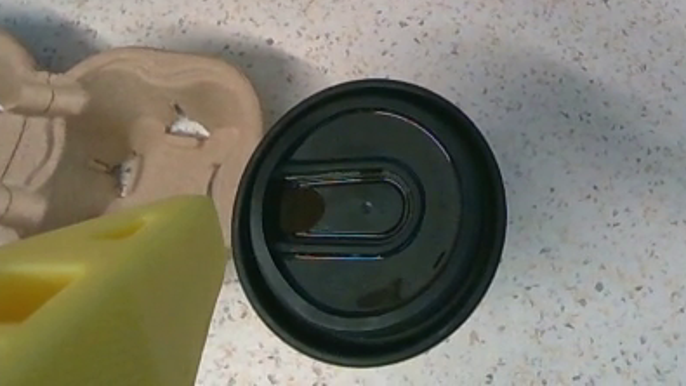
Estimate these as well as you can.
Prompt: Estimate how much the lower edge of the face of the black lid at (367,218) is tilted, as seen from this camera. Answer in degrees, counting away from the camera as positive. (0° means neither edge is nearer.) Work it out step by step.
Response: Normal (right, down, forward): x=-0.18, y=-0.07, z=-0.98
Result: -2

